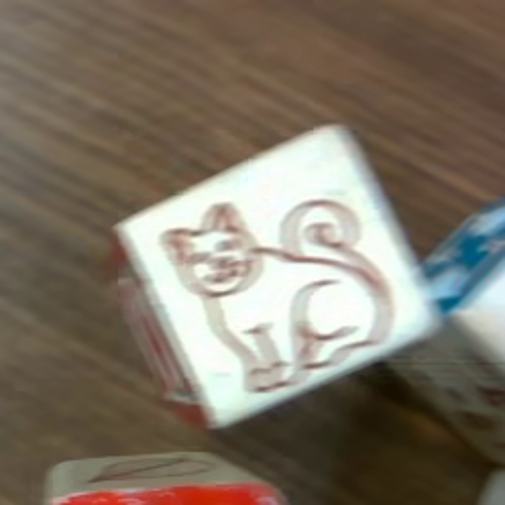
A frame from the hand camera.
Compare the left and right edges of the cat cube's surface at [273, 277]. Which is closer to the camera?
the left edge
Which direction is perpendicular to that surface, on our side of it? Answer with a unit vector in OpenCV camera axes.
x=0.27, y=-0.16, z=-0.95
